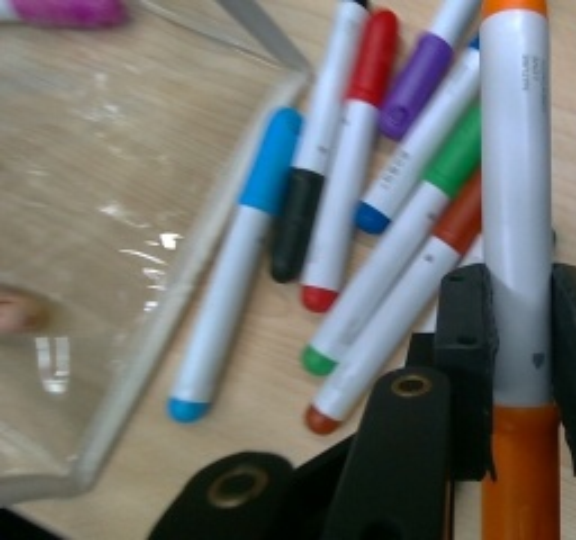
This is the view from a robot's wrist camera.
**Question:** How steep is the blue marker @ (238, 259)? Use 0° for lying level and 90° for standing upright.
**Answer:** 3°

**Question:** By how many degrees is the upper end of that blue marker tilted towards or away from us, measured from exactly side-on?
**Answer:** 1° towards

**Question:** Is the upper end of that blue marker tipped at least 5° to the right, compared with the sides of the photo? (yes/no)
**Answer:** yes

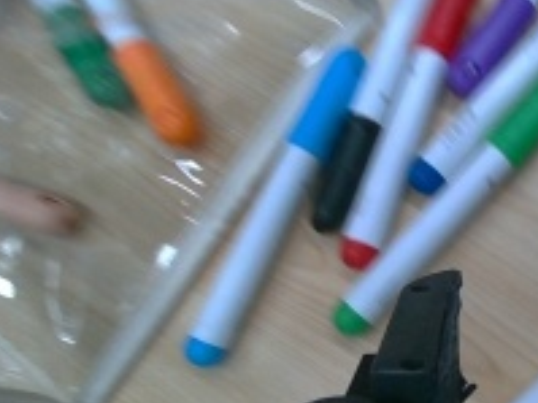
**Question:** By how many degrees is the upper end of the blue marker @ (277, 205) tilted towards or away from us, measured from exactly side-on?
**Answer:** 3° away

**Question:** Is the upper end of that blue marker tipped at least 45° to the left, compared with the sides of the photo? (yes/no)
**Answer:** no

